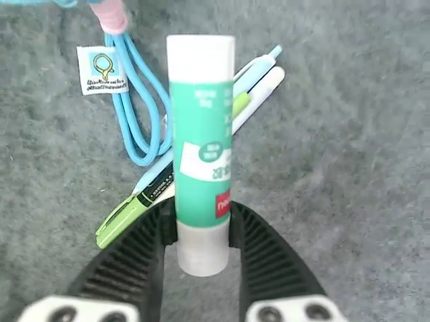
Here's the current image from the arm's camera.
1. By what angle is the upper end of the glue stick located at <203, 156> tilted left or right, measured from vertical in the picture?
0 degrees
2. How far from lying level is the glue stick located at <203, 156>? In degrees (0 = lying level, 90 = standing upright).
18 degrees
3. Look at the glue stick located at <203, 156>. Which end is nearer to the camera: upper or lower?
Upper
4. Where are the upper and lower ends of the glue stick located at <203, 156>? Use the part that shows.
<203, 35> and <202, 276>
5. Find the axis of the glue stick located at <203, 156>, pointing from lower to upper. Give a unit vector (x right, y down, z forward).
x=0.02, y=-0.91, z=-0.41
